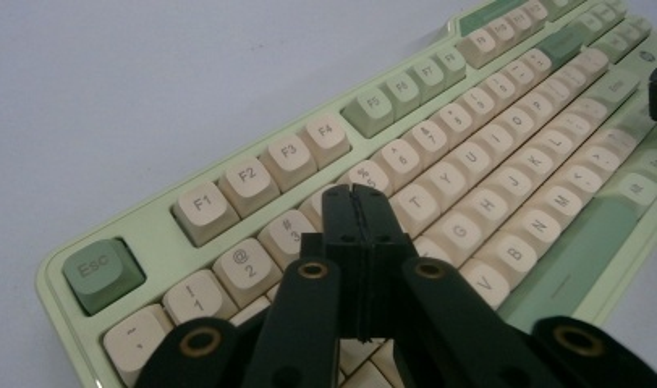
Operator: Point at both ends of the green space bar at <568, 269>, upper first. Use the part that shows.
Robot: <627, 204> and <514, 327>
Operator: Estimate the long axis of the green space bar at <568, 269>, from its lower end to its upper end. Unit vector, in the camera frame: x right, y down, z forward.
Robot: (0.78, -0.47, 0.42)
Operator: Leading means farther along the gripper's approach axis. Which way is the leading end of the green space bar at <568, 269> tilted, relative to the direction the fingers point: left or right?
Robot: right
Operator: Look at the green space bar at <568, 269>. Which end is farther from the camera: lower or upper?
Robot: the upper end
